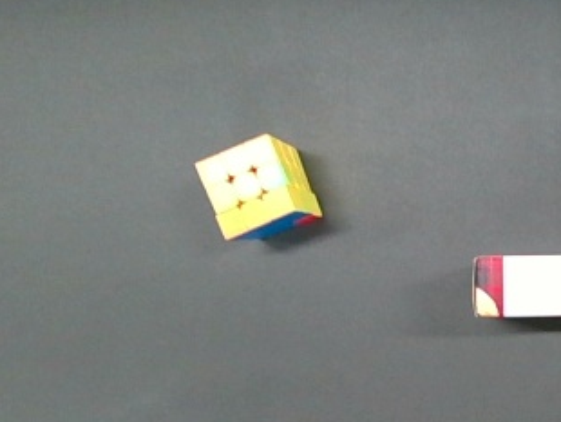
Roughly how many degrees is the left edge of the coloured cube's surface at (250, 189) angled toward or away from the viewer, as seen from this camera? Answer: 25° away
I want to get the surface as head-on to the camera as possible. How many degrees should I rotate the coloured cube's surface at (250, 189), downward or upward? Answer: Turn it 4° down
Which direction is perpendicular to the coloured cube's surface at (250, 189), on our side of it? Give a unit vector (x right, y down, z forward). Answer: [-0.39, -0.03, -0.92]
